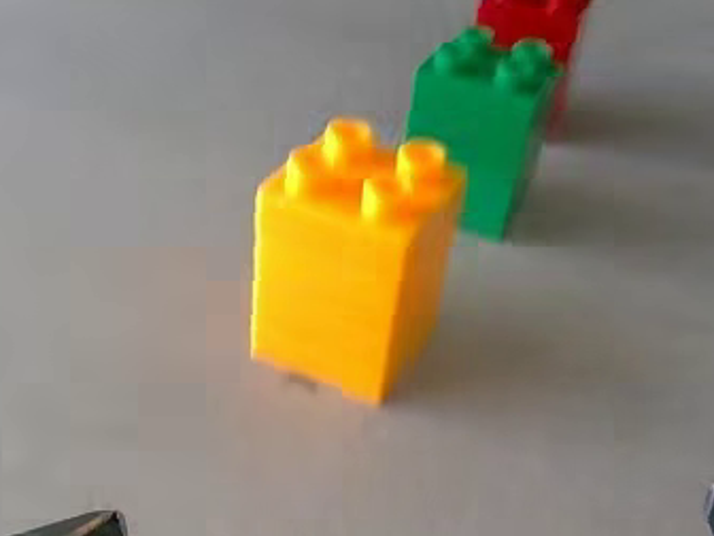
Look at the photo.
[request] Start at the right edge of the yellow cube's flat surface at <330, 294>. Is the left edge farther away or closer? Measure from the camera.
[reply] Farther away.
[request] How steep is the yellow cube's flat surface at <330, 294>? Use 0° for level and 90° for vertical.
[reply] 83°.
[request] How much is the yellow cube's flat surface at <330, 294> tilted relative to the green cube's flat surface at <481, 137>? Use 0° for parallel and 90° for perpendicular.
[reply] 4°.
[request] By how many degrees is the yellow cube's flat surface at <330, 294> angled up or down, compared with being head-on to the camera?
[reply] 24° down.
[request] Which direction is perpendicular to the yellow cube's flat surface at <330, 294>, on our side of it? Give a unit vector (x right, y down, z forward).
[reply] [-0.36, 0.35, -0.87]
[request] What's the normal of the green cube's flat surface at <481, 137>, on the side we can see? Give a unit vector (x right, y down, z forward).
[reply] [-0.29, 0.34, -0.89]
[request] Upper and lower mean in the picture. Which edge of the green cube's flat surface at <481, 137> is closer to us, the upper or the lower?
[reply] The upper edge.
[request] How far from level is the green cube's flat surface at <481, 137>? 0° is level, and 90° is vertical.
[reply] 82°.
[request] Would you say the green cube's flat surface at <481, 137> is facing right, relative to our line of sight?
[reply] No.
